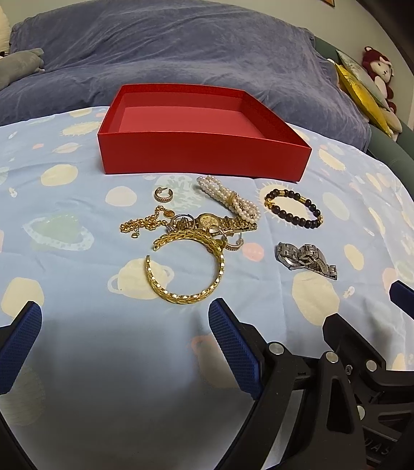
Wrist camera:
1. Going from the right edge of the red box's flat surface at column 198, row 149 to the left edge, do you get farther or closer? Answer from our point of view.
closer
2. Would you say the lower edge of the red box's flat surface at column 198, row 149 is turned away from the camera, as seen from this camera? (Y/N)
Y
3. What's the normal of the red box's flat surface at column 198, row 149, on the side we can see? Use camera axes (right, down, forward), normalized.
(0.14, 0.77, -0.62)
